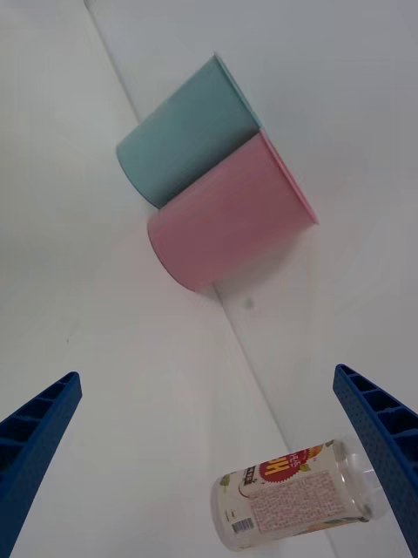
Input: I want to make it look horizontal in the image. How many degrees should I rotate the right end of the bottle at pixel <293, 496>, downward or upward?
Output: Turn it 17 deg downward
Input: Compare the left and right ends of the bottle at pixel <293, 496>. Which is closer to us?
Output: The right end
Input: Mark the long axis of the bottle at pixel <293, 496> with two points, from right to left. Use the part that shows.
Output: <374, 471> and <213, 520>
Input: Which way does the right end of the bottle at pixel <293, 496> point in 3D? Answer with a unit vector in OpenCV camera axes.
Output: [0.80, -0.49, -0.34]
